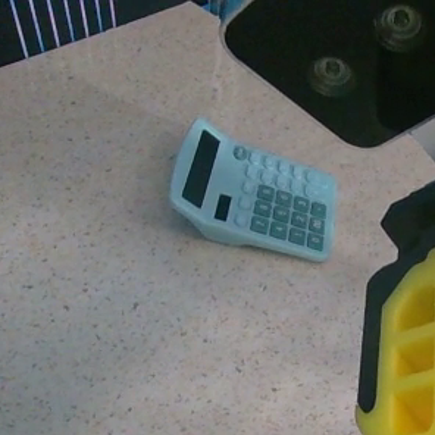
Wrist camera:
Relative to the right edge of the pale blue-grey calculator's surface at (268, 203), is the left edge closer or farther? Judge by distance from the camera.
Closer
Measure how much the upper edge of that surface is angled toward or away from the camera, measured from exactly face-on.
45 degrees away from the camera
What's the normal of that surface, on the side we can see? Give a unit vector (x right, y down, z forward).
[0.18, -0.67, -0.72]
